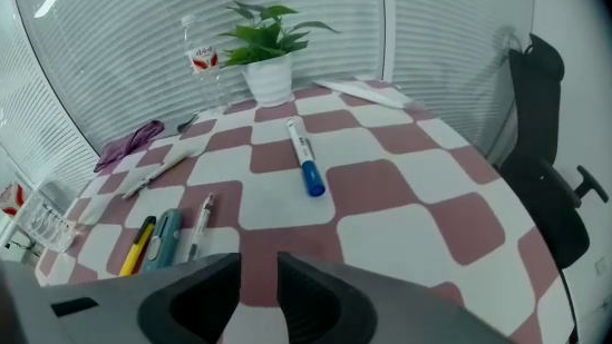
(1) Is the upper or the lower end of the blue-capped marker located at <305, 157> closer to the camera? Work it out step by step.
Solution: Ends: upper <290, 119>; lower <319, 196>
Axis, lower to upper (right, down, forward): x=-0.24, y=-0.69, z=0.68
Result: the lower end
